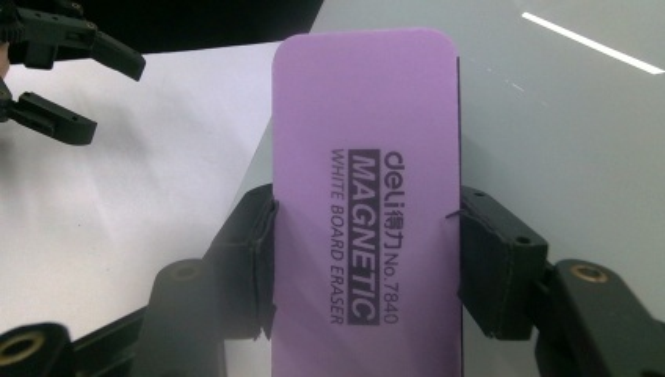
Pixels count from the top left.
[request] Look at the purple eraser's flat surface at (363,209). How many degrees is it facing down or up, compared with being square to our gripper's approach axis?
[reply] up by 18 degrees
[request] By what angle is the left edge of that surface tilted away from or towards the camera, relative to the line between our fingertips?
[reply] away from the camera by 7 degrees
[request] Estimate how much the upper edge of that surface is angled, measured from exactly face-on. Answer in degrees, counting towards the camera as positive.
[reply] 3
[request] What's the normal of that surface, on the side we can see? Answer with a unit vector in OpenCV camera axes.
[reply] x=-0.11, y=-0.01, z=-0.99
